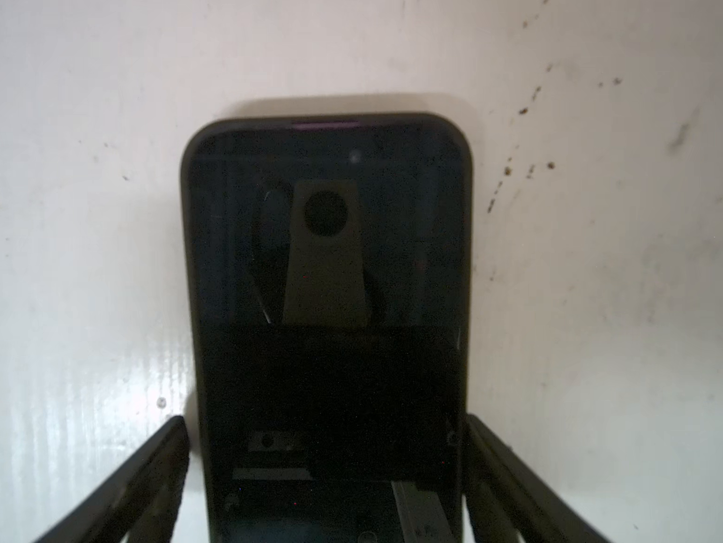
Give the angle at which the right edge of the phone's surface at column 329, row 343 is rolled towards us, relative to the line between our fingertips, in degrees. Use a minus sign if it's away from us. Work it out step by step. Normal (right, down, forward): [0.10, 0.14, -0.99]
Line between the fingertips: [0.99, -0.01, 0.13]
Result: 1
